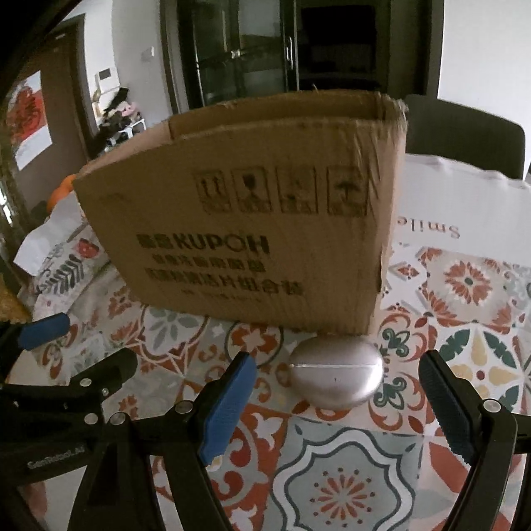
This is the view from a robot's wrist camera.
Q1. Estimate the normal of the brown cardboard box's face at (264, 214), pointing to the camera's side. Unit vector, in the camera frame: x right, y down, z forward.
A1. x=-0.30, y=0.71, z=-0.64

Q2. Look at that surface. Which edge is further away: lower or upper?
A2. lower

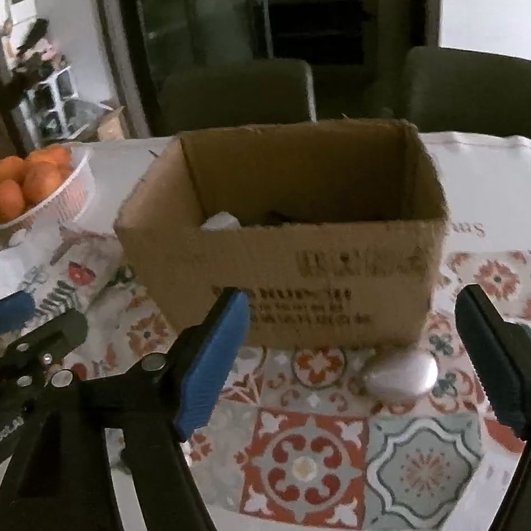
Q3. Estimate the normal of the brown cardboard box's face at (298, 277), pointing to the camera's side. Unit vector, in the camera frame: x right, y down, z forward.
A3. x=-0.17, y=0.75, z=-0.64

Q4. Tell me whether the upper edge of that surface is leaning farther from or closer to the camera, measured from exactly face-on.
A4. closer

